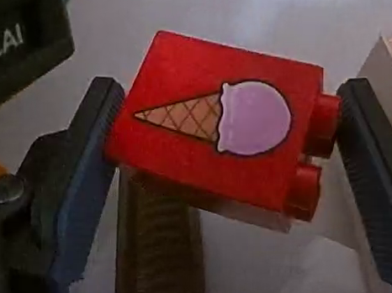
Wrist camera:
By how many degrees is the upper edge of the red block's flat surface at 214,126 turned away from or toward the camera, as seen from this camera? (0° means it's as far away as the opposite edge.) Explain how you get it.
Normal (right, down, forward): [-0.18, -0.30, -0.94]
Result: Away by 20°
